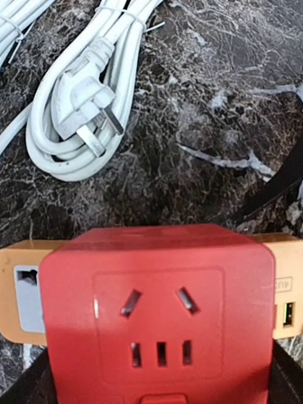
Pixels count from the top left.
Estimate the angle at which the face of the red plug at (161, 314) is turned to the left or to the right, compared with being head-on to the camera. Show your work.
Normal (right, down, forward): x=0.02, y=0.01, z=-1.00
Result: right by 3°
